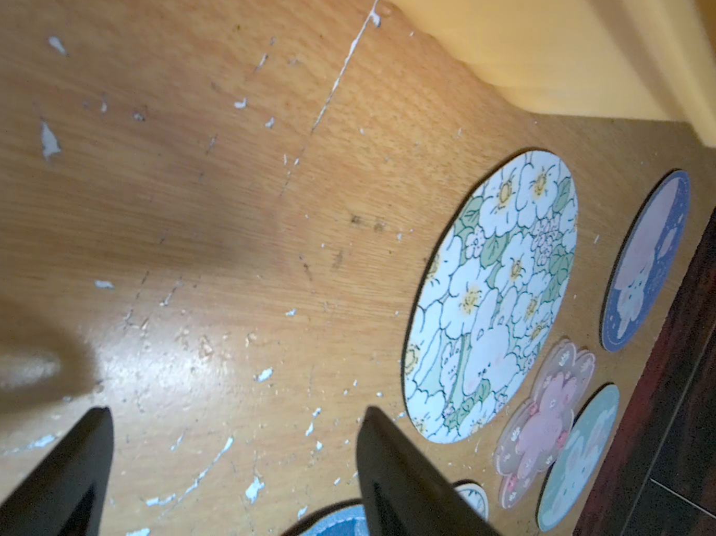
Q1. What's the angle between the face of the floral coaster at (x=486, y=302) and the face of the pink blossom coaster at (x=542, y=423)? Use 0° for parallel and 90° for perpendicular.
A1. 1 degree

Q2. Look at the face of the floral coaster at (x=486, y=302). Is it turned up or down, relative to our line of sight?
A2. Down

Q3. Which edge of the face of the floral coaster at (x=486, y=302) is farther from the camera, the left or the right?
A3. The right edge

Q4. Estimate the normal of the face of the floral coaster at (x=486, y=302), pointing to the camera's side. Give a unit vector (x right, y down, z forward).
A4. x=0.74, y=0.32, z=-0.59

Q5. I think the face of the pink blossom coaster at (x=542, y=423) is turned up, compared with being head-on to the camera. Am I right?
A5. No

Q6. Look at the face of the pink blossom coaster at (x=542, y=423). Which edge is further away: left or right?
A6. The right edge

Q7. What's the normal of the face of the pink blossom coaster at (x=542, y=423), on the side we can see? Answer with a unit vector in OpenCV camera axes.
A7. x=0.73, y=0.32, z=-0.60

